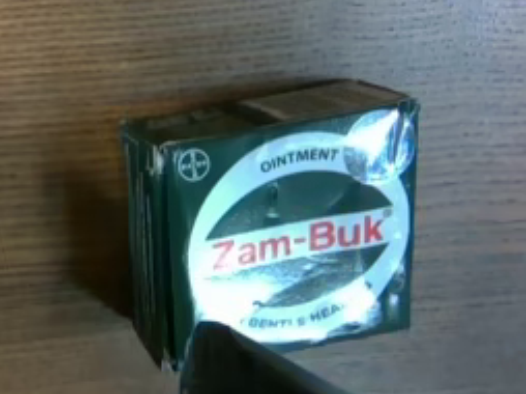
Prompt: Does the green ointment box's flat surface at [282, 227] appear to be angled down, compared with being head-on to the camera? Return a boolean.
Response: true

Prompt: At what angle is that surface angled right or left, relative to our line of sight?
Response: 34 deg right

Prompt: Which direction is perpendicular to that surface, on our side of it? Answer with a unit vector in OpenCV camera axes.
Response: (0.51, 0.32, -0.80)

